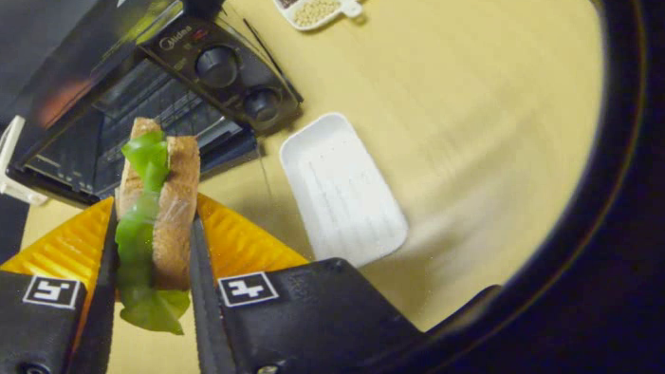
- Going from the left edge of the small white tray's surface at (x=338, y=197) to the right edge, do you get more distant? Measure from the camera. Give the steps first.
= Normal (right, down, forward): x=-0.34, y=-0.17, z=-0.92
Result: No.
